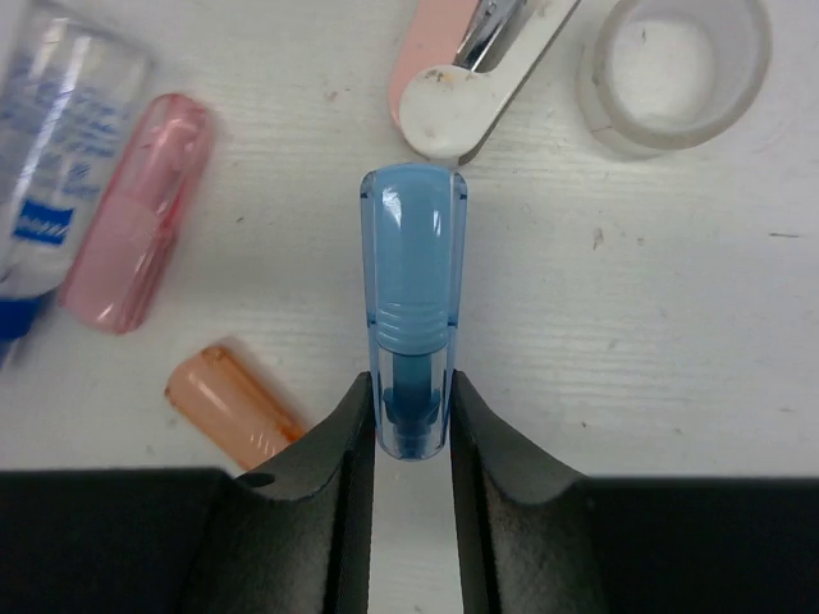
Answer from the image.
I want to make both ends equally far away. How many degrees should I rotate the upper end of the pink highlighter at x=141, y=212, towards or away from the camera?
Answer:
Turn it 9° away from the camera
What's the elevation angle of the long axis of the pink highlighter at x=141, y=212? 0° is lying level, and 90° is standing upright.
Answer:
4°
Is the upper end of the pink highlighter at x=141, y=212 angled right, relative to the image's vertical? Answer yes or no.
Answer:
Yes
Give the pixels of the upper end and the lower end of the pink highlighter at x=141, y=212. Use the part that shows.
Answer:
x=190, y=99 and x=94, y=327
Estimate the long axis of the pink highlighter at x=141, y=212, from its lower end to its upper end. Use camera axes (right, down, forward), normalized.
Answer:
x=0.44, y=-0.89, z=-0.10
